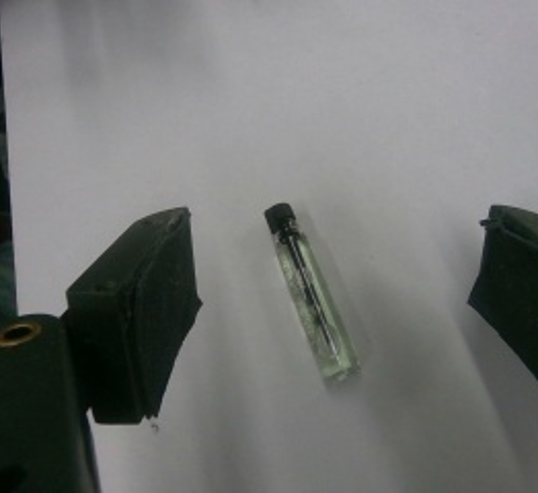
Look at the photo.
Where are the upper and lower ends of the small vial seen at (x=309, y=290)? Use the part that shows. (x=275, y=205) and (x=344, y=378)
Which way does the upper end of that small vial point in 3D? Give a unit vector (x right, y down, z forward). x=-0.31, y=-0.84, z=0.45
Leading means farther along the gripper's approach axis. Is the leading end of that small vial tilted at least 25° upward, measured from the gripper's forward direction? Yes.
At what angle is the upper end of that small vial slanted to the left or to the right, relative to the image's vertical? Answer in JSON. {"direction": "left", "degrees": 22}
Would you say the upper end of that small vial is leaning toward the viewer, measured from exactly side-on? No.
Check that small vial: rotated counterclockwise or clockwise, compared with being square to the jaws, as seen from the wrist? CCW.
